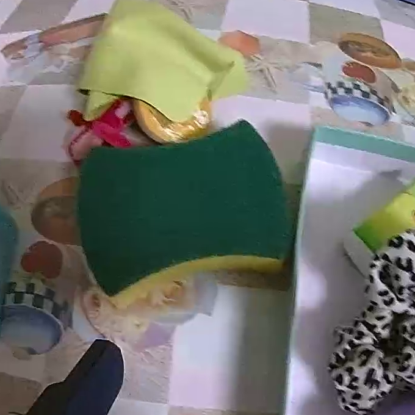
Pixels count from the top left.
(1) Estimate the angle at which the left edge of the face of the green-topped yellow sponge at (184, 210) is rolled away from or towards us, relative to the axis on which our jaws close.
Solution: 9 degrees towards us
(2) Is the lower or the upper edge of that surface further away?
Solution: the upper edge
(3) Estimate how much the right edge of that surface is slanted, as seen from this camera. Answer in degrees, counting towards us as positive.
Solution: 3
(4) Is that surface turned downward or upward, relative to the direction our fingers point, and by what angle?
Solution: 33 degrees upward
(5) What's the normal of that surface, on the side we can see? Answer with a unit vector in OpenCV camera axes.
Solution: [0.01, -0.38, -0.93]
